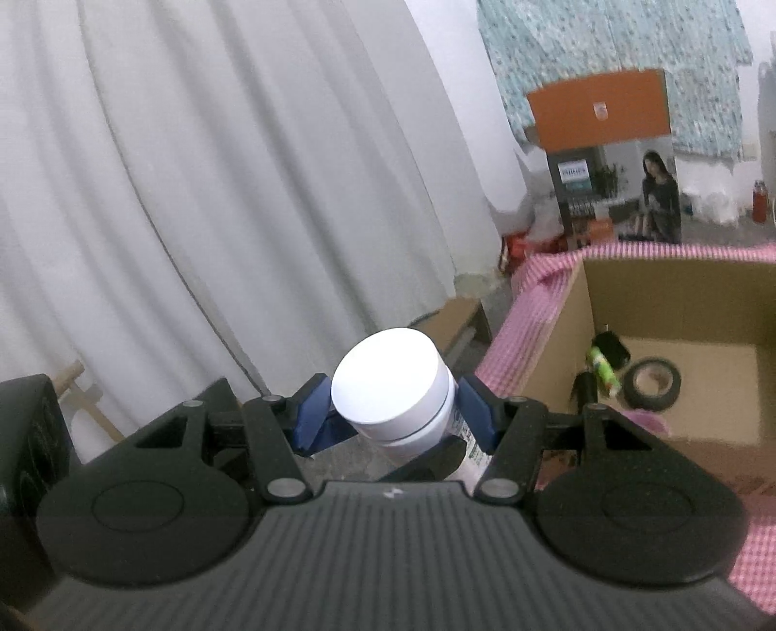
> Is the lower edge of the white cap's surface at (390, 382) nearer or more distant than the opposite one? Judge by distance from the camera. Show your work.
Normal (right, down, forward): [-0.35, -0.68, -0.64]
Result: nearer
